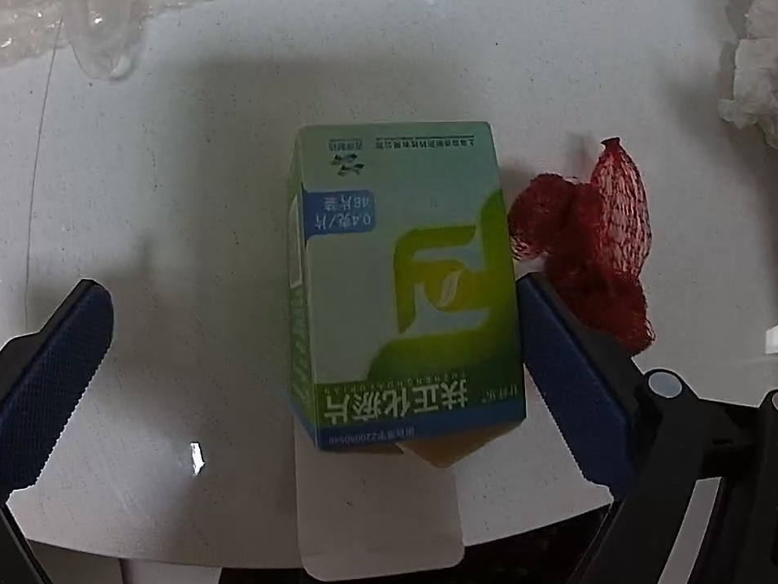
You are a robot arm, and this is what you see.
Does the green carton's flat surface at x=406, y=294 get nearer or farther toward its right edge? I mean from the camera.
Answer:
Farther.
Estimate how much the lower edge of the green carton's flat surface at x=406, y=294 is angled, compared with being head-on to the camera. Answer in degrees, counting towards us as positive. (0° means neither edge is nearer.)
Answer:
1
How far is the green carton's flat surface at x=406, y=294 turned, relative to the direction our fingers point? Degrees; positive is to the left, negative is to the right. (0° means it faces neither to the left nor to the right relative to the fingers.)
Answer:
-3
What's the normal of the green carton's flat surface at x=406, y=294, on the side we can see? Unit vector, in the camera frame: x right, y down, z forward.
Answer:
[0.22, -0.02, -0.97]
